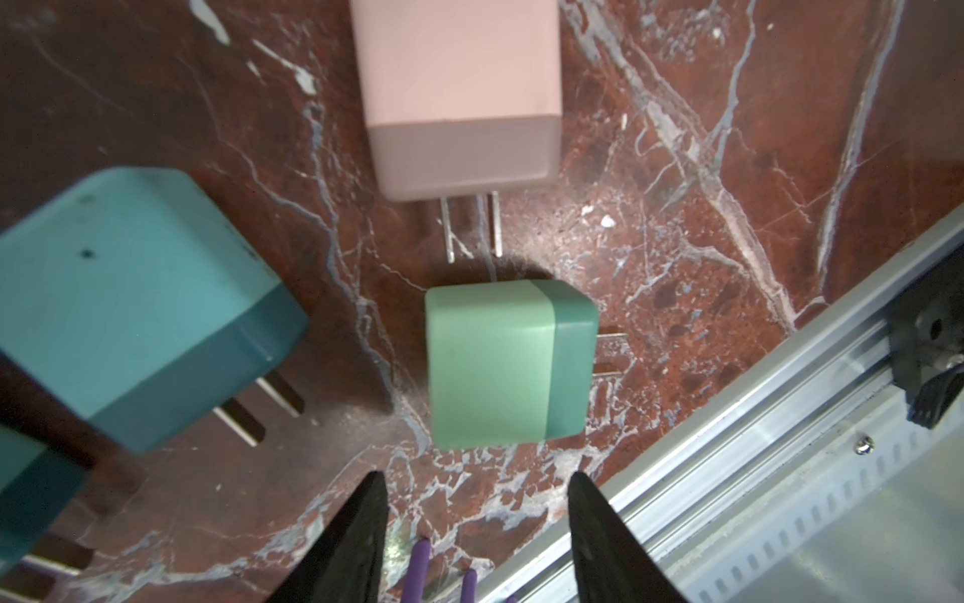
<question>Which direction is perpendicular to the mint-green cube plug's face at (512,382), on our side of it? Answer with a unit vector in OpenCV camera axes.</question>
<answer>x=0.18, y=0.32, z=-0.93</answer>
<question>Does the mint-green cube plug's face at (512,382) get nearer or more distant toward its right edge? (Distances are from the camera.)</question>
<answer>More distant</answer>
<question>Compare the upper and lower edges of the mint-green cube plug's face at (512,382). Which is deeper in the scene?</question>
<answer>Lower</answer>
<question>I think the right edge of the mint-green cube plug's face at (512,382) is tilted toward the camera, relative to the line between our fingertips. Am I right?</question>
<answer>No</answer>
